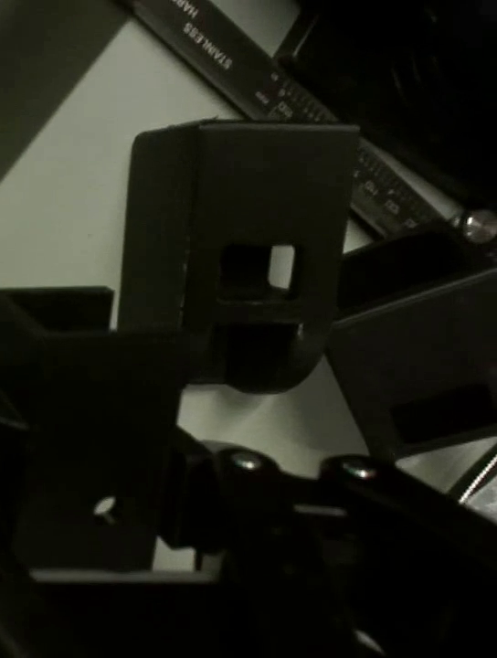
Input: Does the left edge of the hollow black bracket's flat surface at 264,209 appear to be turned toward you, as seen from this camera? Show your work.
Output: Normal (right, down, forward): (0.51, 0.23, -0.83)
Result: Yep
